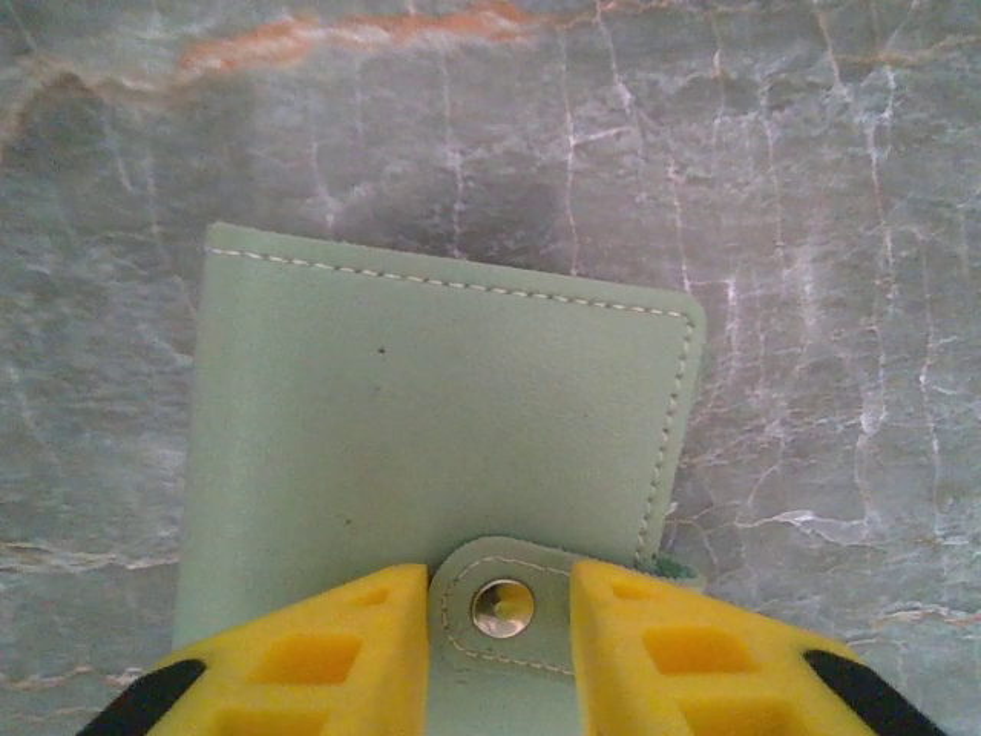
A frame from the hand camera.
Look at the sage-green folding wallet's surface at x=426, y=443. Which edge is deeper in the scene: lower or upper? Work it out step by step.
Normal (right, down, forward): x=0.08, y=0.17, z=-0.98
Result: Lower.
